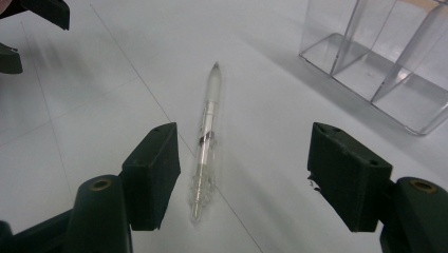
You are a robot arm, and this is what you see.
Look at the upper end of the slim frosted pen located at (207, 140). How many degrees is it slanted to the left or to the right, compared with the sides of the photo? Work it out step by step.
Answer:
Ends: upper (215, 62); lower (198, 222)
Result: 6 deg to the right
